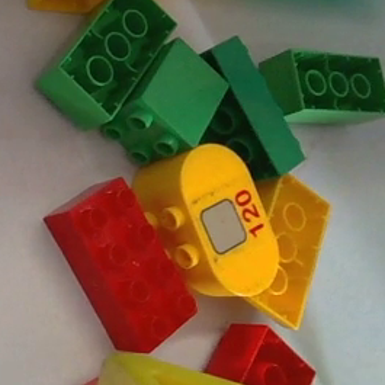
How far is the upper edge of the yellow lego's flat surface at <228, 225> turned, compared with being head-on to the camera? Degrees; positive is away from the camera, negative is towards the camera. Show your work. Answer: Normal (right, down, forward): x=0.68, y=-0.17, z=-0.71
Result: 11
